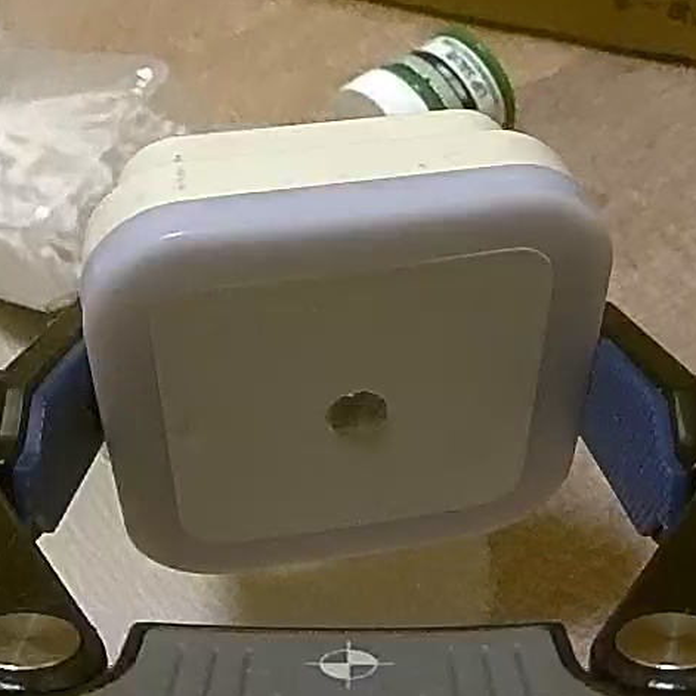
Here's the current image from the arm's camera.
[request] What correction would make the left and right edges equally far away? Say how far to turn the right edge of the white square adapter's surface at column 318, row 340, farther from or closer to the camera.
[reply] turn it 10 degrees closer to the camera
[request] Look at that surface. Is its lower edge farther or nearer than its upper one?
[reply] farther
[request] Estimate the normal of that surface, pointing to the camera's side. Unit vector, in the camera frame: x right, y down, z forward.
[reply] [0.16, 0.66, -0.74]
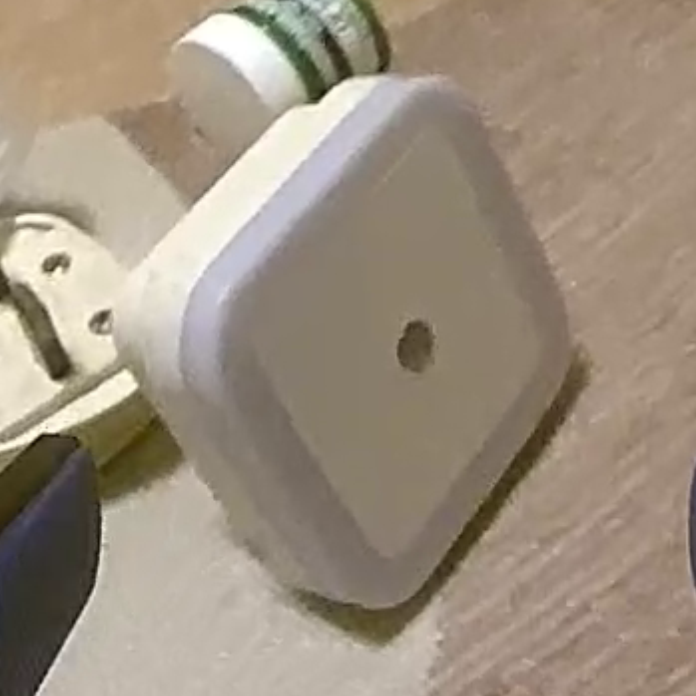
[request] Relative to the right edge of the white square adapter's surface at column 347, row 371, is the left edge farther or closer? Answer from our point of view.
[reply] closer
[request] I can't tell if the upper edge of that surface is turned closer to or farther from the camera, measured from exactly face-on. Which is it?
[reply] closer
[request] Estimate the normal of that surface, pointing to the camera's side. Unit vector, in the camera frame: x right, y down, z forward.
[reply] [0.69, 0.17, -0.70]
